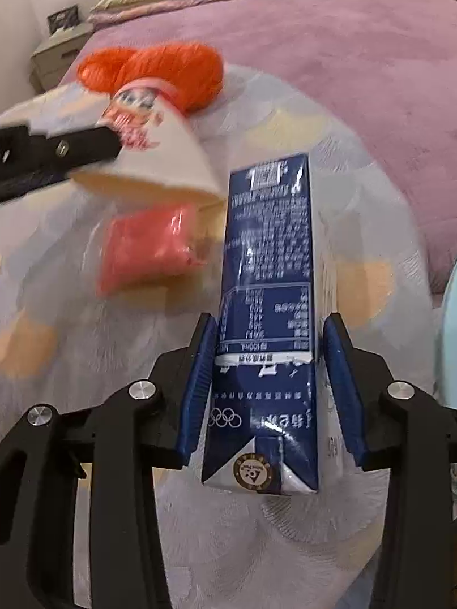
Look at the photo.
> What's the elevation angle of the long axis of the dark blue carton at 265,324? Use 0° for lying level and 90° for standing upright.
1°
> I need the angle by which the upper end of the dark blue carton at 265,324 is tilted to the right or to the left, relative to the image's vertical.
to the right by 3°
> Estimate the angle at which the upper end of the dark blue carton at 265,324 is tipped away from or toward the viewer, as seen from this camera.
away from the viewer by 25°
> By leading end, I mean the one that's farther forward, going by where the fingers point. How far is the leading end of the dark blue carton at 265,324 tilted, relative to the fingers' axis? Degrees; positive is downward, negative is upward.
-43
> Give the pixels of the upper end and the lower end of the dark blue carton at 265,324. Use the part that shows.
273,152 and 258,494
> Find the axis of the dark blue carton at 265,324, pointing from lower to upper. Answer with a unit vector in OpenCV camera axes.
[0.09, -0.92, 0.37]
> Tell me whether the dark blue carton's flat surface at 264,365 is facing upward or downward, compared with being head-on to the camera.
upward
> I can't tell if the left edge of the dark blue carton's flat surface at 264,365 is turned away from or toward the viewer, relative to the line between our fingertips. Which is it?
away from the viewer
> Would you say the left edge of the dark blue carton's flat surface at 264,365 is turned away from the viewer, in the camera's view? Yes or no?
yes
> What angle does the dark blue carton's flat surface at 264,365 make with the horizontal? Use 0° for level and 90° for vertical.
13°
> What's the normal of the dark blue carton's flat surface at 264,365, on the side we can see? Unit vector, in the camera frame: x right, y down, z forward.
[-0.39, -0.39, -0.84]
